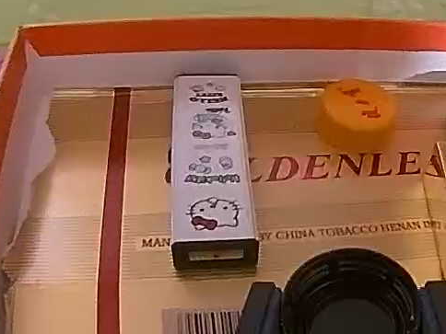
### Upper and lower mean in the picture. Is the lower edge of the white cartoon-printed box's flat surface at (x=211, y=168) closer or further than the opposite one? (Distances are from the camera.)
Closer.

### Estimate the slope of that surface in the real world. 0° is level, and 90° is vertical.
3 degrees.

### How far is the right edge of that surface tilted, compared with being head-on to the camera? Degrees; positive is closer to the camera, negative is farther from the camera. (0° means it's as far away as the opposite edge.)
0

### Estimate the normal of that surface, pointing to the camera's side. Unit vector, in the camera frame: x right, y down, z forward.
(0.02, -0.70, -0.72)

